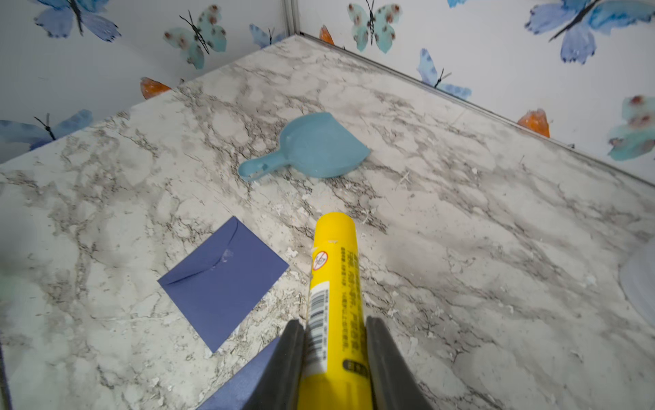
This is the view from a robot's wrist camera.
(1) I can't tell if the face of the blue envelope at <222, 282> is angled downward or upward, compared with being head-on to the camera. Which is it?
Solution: up
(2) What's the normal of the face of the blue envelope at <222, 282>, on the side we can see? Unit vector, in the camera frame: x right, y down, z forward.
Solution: [0.01, -0.58, -0.81]
